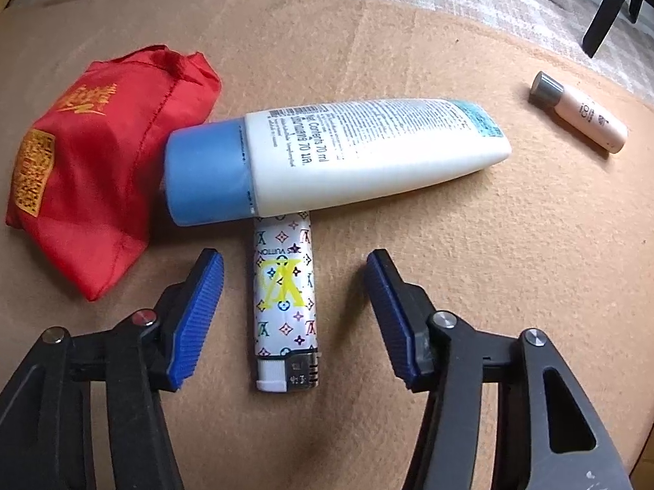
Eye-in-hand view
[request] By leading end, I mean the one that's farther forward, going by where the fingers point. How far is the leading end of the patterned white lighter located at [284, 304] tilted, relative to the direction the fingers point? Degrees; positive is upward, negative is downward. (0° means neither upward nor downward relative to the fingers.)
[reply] 50
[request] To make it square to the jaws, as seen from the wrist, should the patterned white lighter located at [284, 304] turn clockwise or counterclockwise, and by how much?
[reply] turn it CW by 2°
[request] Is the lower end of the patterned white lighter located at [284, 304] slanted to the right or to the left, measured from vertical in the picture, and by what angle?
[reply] right by 2°
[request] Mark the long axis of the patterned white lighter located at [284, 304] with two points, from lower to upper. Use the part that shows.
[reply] [287, 392] and [282, 214]
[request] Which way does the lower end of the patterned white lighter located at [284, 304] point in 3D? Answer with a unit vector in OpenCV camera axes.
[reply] x=0.06, y=0.98, z=-0.20
